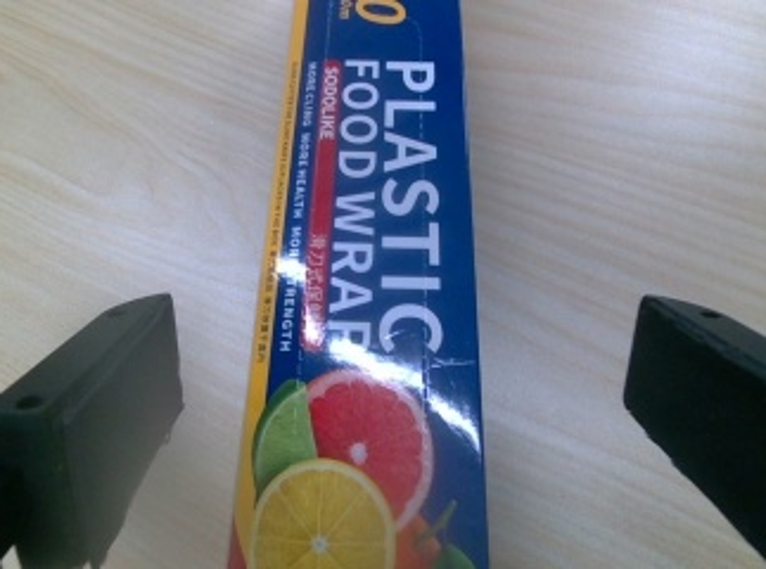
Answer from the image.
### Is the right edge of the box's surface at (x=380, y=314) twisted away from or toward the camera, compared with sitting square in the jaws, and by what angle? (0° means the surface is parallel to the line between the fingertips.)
Toward the camera by 3 deg

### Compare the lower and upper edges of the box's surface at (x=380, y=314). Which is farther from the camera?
The upper edge

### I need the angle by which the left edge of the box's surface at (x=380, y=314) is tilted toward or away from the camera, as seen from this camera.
0 deg

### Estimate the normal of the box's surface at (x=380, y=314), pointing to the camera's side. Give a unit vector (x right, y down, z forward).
x=0.00, y=-0.41, z=-0.91

